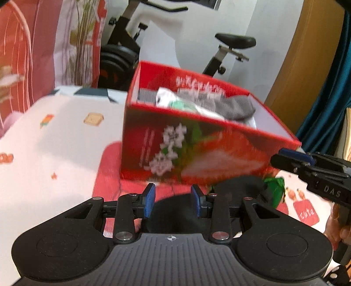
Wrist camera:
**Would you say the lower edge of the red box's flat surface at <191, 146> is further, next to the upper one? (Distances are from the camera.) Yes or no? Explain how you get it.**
Normal (right, down, forward): (0.11, 0.64, -0.76)
Result: yes

